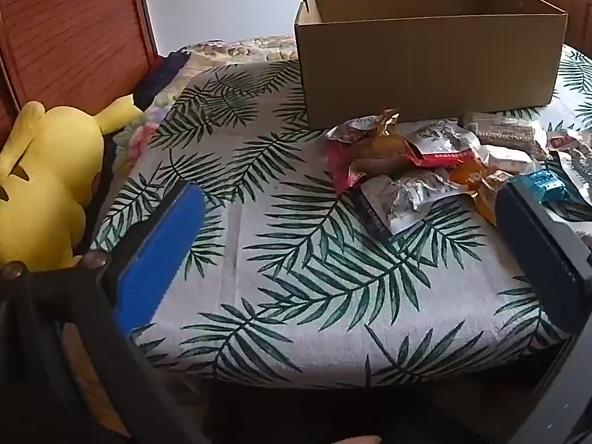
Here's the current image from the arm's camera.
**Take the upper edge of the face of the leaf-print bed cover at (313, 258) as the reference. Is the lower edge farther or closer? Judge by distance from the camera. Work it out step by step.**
Normal (right, down, forward): (-0.15, -0.66, -0.74)
Result: closer

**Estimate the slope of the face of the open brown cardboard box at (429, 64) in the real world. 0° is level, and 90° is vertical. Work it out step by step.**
Normal (right, down, forward): (-0.05, 0.79, -0.61)
Up: (-0.15, -0.66, -0.74)
Result: 86°

